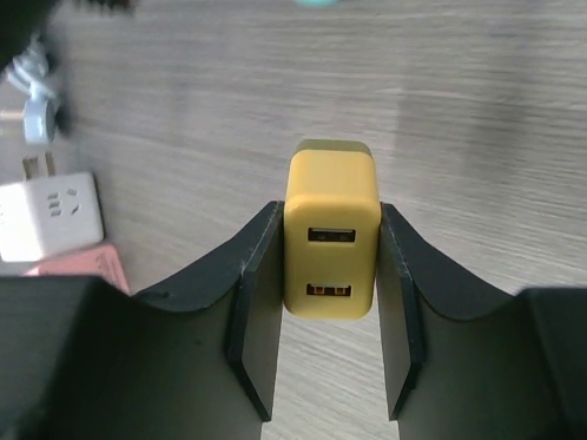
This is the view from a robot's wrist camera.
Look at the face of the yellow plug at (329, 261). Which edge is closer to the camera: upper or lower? The upper edge.
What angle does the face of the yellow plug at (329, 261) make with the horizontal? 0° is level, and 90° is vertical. 35°.
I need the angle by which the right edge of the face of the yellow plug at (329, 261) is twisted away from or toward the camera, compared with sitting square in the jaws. 2° away from the camera.
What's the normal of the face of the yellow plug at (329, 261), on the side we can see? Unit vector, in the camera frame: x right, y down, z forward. (-0.05, 0.45, -0.89)
